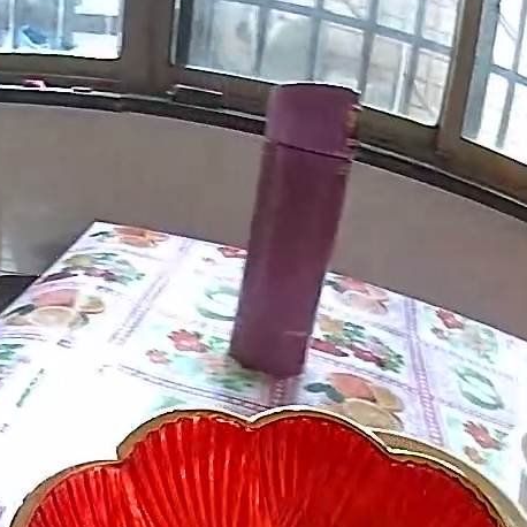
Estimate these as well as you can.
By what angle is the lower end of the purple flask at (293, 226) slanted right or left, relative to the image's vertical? left by 10 deg
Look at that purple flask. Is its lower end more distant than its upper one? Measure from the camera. yes
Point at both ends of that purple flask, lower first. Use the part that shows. (264, 373) and (315, 80)
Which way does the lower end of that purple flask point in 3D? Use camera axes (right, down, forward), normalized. (-0.19, 0.94, 0.29)
